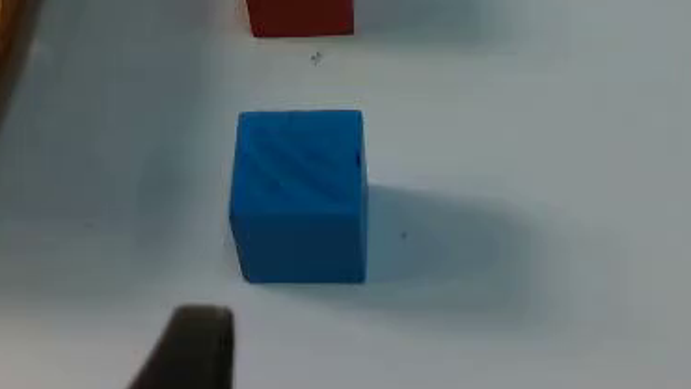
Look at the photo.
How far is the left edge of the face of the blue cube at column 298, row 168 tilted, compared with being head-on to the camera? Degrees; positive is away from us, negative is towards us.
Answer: 6
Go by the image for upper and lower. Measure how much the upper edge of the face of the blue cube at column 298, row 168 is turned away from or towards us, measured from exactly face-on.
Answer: Away by 37 deg.
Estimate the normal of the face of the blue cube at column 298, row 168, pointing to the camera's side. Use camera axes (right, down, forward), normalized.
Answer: (-0.05, -0.58, -0.81)
